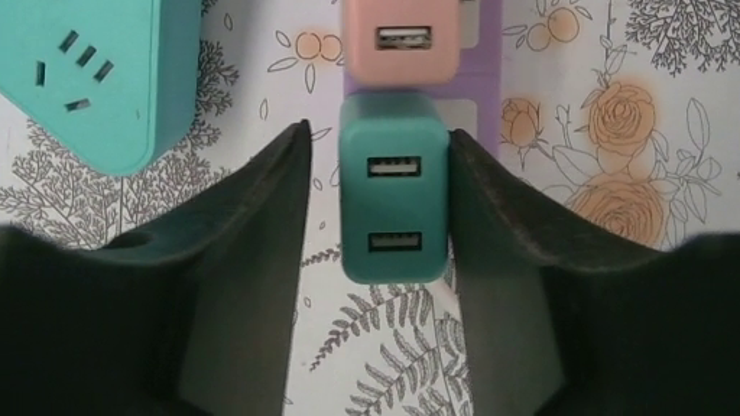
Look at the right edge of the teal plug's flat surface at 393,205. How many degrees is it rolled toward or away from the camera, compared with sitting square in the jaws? 6 deg away
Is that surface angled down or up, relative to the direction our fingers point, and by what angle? 42 deg up
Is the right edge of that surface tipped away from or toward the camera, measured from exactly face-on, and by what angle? 7 deg away
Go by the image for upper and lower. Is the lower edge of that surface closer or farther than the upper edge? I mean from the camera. farther
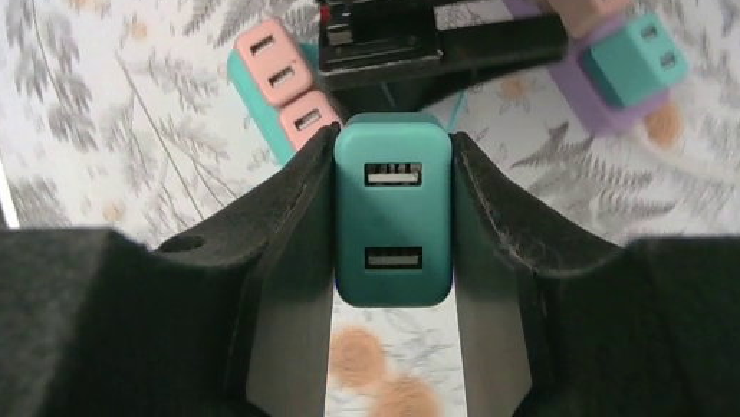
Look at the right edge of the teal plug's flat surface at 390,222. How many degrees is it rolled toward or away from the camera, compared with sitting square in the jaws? 2 deg away
